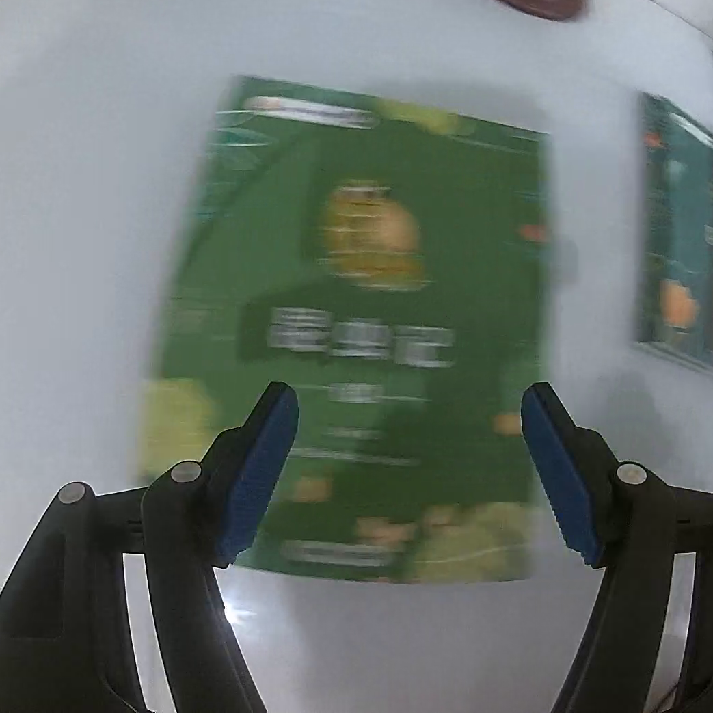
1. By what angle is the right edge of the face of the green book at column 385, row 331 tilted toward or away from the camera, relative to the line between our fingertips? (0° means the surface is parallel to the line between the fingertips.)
11° away.
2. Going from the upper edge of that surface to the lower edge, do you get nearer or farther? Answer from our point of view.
Nearer.
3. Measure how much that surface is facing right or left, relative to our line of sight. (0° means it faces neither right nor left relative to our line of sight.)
9° right.
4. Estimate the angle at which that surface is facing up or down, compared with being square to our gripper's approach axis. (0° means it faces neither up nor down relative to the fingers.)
31° up.
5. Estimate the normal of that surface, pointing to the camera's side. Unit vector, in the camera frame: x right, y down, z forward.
x=0.08, y=-0.09, z=-0.99
